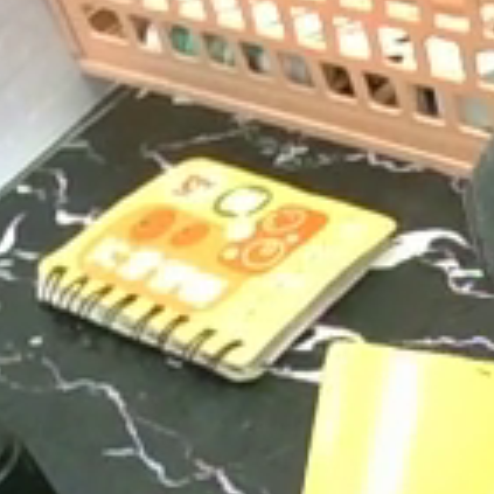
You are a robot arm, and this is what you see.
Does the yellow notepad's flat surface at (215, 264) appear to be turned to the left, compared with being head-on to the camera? yes
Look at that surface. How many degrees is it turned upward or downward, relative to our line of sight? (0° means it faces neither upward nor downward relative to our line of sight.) 54 degrees upward
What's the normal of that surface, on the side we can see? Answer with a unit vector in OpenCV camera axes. (-0.27, -0.78, -0.56)
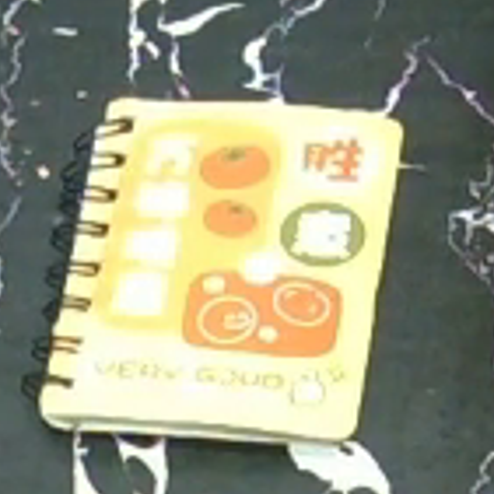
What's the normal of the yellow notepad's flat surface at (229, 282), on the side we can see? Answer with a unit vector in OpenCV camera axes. (0.04, -0.65, -0.76)
